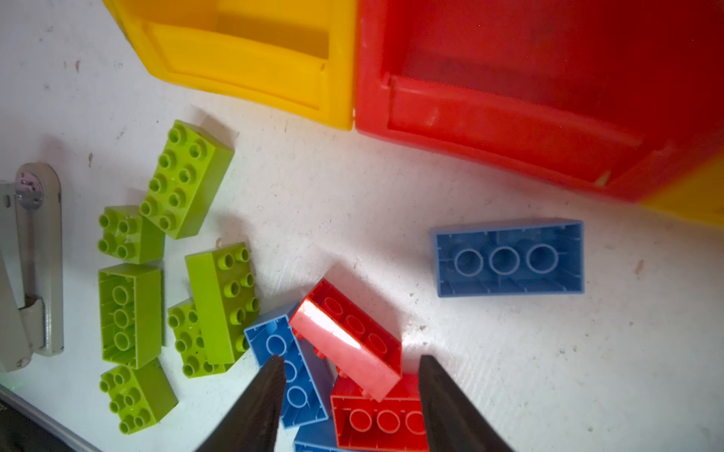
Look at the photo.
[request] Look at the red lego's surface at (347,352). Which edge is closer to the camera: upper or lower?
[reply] upper
